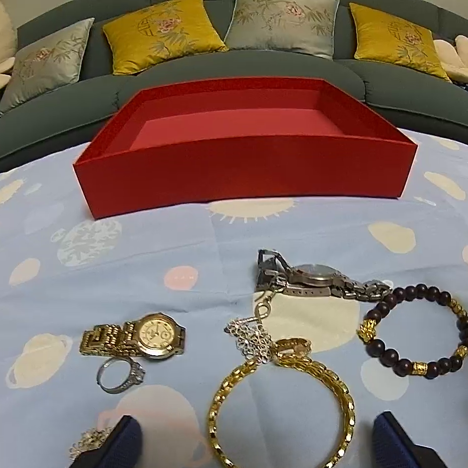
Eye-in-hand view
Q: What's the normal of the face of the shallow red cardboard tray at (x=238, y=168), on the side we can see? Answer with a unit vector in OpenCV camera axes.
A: (0.07, 0.65, -0.75)
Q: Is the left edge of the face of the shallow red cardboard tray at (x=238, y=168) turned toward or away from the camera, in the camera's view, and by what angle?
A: Toward the camera by 5 degrees
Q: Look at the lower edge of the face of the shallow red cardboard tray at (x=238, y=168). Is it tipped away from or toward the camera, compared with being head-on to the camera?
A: Away from the camera
